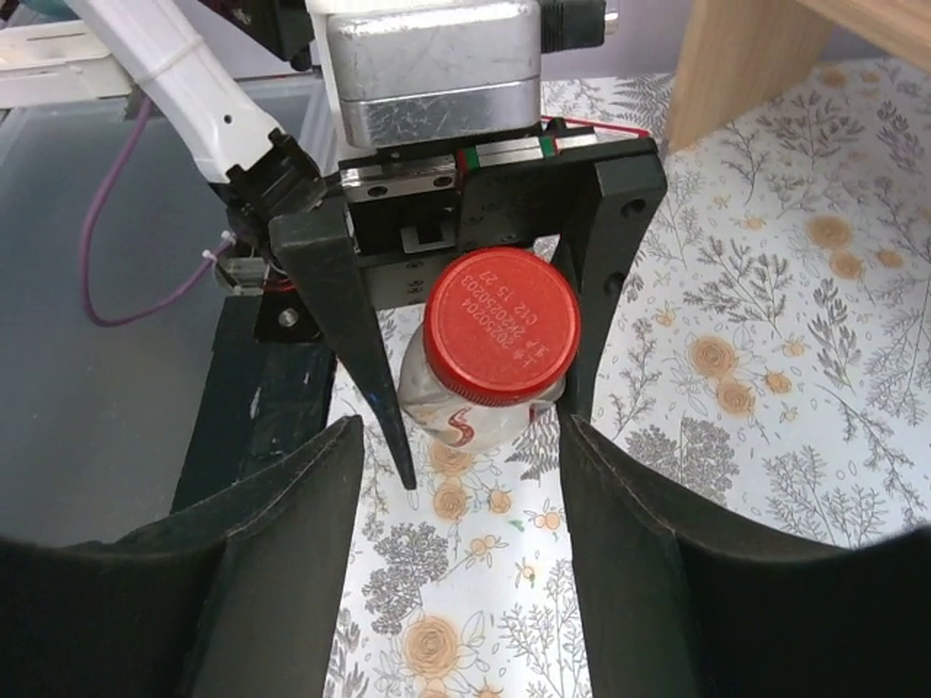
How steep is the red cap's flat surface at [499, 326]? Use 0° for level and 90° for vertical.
19°
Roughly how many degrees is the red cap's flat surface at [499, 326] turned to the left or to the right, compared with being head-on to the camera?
6° right
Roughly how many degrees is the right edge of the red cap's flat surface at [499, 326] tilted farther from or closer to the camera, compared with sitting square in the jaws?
3° farther
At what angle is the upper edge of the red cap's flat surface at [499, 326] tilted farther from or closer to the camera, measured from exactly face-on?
14° farther
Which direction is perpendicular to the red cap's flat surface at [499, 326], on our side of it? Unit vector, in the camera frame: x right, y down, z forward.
x=0.04, y=-0.21, z=-0.98
